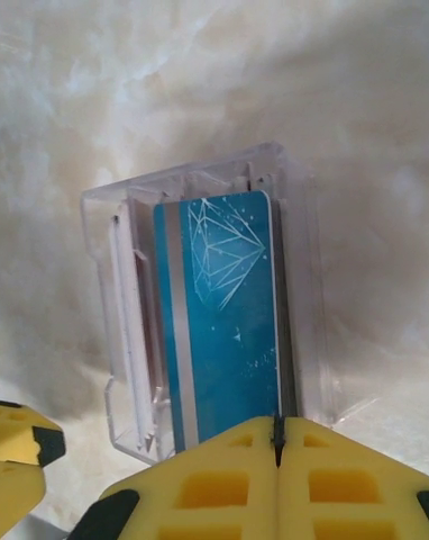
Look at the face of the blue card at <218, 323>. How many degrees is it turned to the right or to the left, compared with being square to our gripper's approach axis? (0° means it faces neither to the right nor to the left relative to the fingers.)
To the left by 32 degrees.
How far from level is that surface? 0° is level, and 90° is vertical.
7 degrees.
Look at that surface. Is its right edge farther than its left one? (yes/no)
No.
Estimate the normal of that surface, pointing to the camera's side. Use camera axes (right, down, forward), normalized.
(-0.60, 0.00, -0.80)
